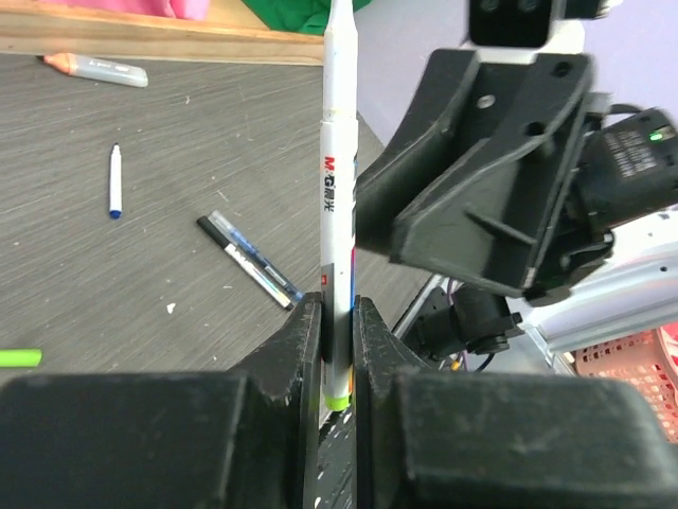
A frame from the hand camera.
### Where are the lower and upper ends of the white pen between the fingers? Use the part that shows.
335,410 and 343,0

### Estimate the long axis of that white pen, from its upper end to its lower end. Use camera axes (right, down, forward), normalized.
(-0.02, 0.93, 0.38)

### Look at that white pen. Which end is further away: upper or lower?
the lower end

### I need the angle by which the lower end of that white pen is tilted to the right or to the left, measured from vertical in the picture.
1° to the left

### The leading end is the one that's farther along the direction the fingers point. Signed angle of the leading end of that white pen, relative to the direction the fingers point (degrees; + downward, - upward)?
-62

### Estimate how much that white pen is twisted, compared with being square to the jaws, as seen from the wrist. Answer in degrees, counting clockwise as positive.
0

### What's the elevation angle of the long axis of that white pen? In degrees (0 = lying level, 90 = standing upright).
41°

